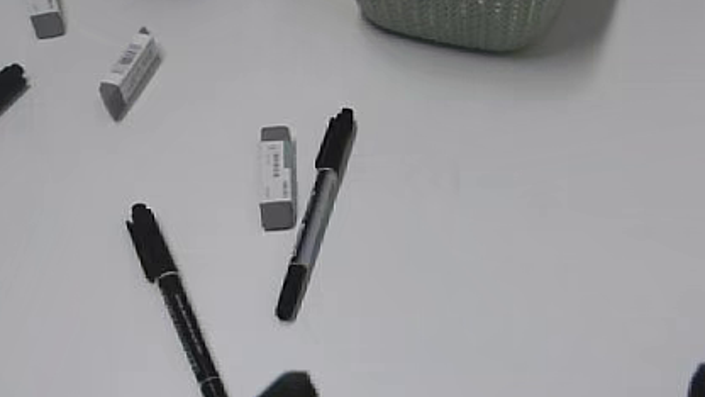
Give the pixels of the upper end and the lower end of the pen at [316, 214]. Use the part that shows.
[345, 108] and [286, 321]
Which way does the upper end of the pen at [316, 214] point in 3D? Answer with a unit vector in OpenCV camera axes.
[0.19, -0.76, 0.63]
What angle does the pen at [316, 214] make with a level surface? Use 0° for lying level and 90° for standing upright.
1°
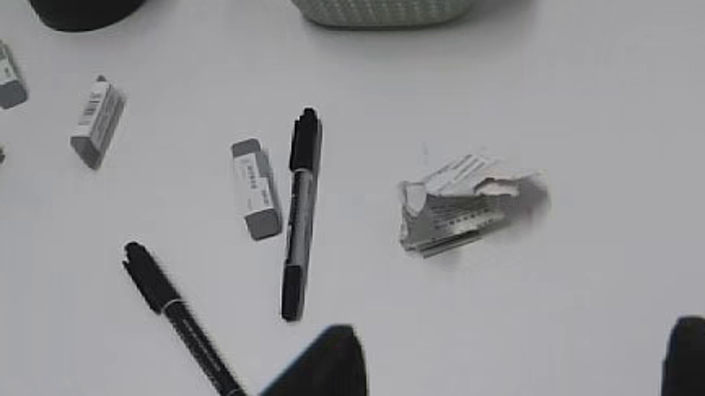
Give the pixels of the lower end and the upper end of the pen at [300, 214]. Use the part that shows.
[291, 320] and [309, 108]
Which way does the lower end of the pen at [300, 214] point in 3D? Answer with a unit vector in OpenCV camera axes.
[-0.03, 0.78, -0.62]
